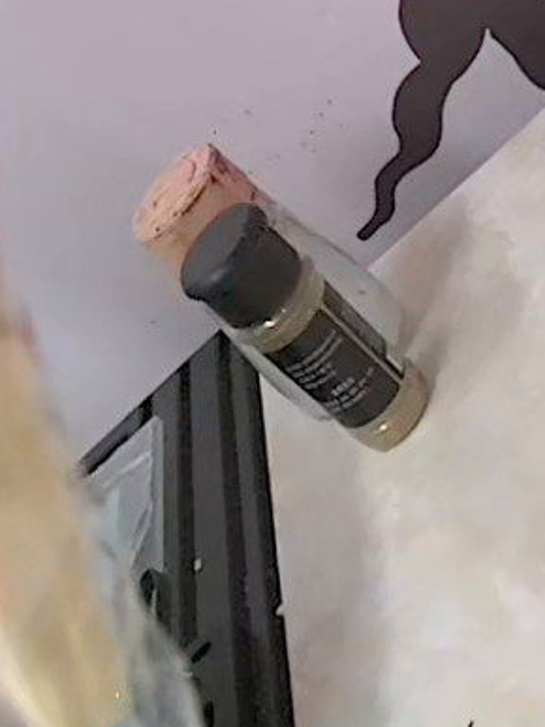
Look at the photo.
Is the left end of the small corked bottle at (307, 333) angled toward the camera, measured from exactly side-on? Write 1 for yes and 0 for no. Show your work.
Ends: left (201, 230); right (411, 432)
Axis, right to left (right, down, forward): (-0.68, -0.59, -0.44)
Result: 1
